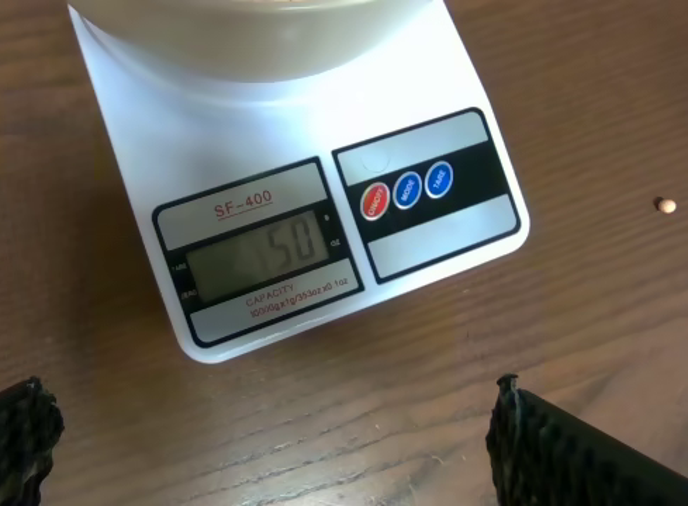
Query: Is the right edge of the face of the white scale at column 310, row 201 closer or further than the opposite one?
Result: further
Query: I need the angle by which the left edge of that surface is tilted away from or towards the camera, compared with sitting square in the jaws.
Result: towards by 7 deg
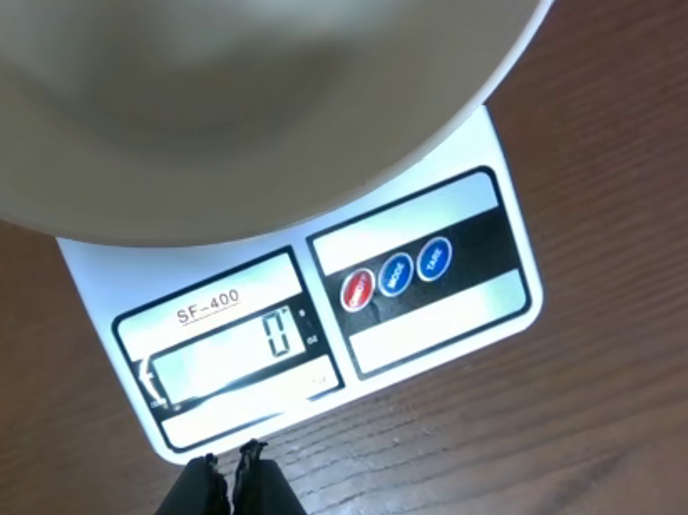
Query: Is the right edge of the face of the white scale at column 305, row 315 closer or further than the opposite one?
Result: further
